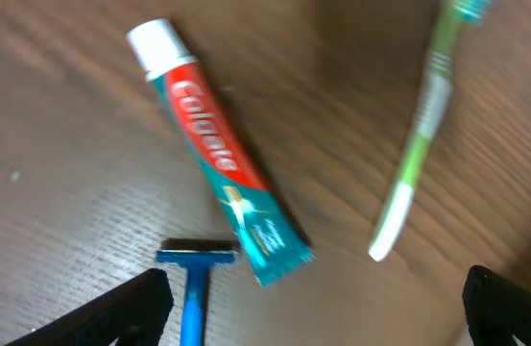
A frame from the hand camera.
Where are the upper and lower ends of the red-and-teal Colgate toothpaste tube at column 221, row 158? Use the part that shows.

column 146, row 22 and column 286, row 275

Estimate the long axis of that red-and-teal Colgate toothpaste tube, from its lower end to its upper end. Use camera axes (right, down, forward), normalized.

x=-0.45, y=-0.87, z=-0.22

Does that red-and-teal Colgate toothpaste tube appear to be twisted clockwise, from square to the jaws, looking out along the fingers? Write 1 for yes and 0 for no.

0

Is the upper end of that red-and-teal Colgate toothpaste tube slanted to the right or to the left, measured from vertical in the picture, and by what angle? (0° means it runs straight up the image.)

Left by 29°.

